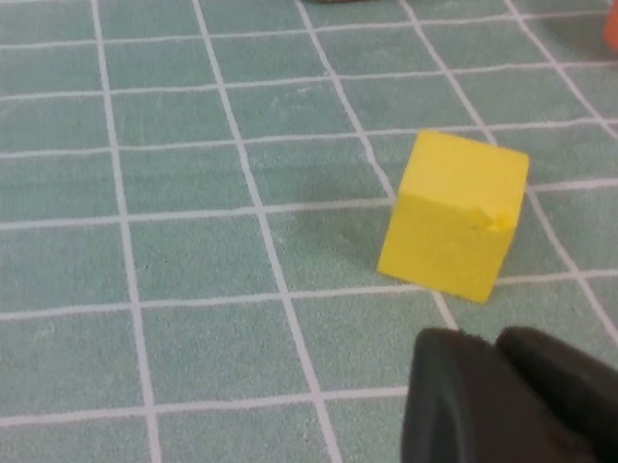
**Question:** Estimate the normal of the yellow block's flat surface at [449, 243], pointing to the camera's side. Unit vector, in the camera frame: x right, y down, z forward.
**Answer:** x=-0.27, y=0.59, z=-0.76

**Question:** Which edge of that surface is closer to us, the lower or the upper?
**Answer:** The upper edge.

